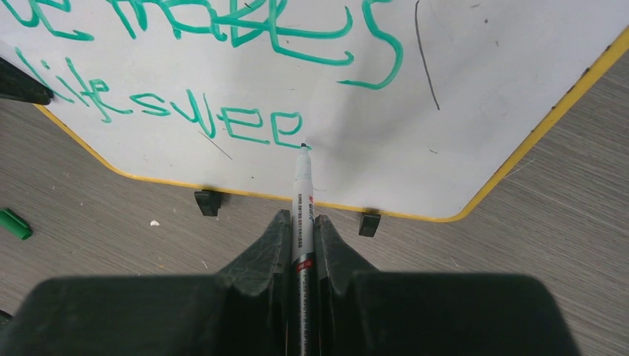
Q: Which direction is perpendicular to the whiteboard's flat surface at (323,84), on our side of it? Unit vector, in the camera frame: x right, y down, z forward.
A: [-0.17, 0.86, -0.48]
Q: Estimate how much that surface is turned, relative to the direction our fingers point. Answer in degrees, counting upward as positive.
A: -12
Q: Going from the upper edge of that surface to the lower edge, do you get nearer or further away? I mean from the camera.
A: Further away
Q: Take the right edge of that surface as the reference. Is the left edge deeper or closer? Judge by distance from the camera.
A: Deeper
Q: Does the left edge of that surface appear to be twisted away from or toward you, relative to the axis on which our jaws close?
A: Away from me
